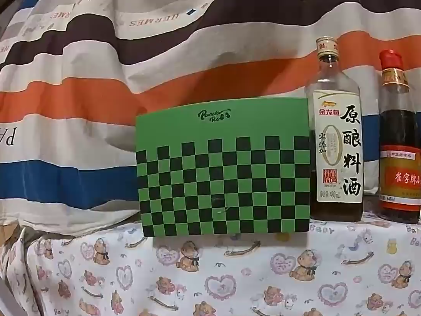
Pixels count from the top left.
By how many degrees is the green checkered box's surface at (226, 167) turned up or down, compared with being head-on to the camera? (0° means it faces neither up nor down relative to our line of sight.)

1 deg up

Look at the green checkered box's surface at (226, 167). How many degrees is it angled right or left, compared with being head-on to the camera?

9 deg left

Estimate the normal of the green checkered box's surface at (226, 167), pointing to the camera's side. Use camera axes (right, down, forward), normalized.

x=-0.23, y=-0.05, z=-0.97

